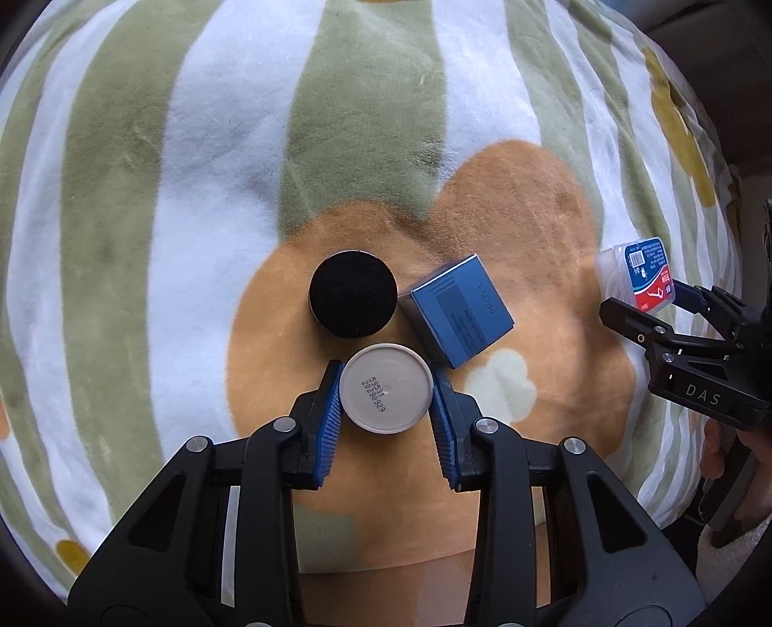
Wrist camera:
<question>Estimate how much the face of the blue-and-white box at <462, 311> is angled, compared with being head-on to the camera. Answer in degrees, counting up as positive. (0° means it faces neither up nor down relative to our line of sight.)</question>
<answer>-2</answer>
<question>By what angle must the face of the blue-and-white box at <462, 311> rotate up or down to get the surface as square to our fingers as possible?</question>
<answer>Turn it down by 16 degrees.</answer>
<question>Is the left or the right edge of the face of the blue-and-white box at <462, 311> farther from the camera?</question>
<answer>Right.</answer>
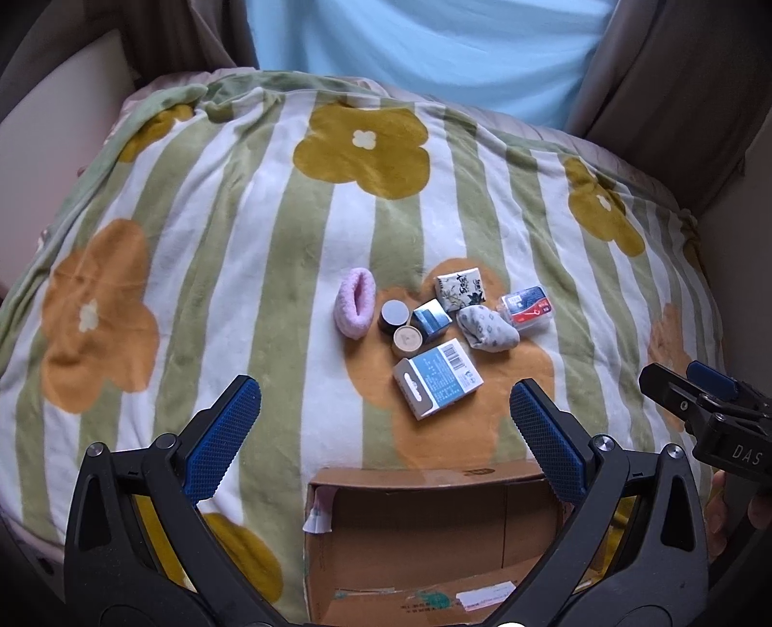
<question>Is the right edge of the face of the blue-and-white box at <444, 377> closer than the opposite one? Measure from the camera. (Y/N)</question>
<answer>N</answer>
